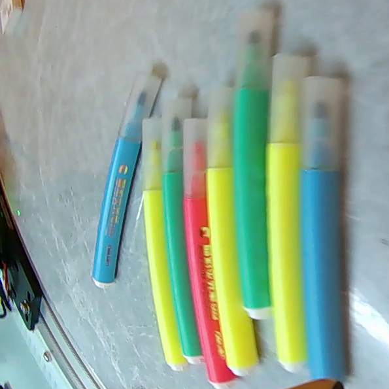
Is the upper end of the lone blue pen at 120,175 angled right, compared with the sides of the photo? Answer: Yes
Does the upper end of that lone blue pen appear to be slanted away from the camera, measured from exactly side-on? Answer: No
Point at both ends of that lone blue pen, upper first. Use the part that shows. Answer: 151,65 and 104,286
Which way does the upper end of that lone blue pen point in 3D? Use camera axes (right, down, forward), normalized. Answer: [0.27, -0.90, -0.33]
